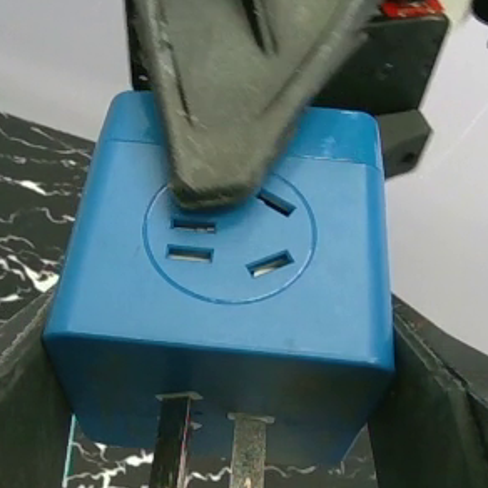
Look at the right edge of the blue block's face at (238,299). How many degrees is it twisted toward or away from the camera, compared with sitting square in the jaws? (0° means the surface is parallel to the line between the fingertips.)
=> away from the camera by 2°
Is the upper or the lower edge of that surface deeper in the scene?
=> the upper edge
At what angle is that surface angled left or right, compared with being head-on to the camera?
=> right by 2°
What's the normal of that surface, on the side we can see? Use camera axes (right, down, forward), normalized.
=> [0.04, -0.53, -0.85]
